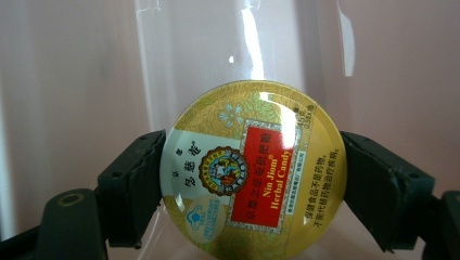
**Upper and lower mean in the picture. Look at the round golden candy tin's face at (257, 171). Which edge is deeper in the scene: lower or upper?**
The lower edge

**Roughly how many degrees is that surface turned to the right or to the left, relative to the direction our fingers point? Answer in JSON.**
{"direction": "none", "degrees": 0}

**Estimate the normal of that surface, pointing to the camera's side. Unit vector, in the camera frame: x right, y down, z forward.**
(0.01, 0.11, -0.99)

